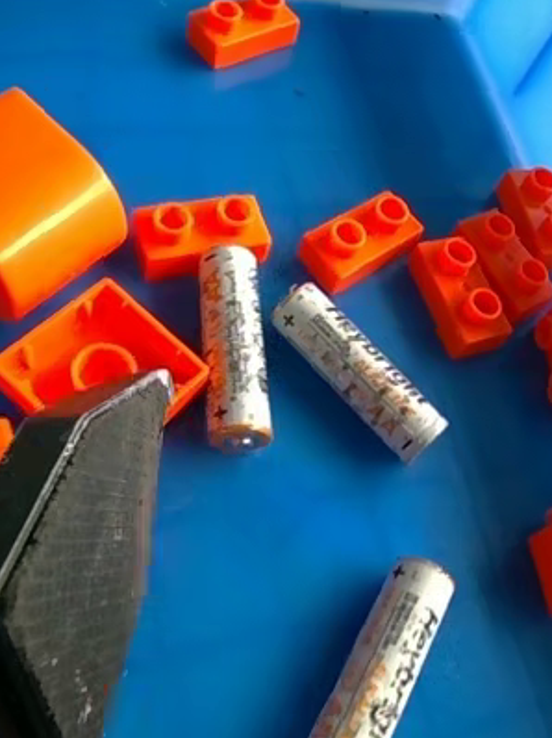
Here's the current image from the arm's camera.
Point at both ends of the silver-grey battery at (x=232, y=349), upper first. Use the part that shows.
(x=220, y=246) and (x=244, y=452)
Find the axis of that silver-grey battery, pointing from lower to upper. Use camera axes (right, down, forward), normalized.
[-0.13, -0.90, 0.42]
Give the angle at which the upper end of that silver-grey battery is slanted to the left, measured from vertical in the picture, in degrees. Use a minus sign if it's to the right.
7
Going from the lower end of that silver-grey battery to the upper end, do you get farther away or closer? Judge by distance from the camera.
farther away
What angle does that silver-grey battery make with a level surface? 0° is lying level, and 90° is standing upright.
0°
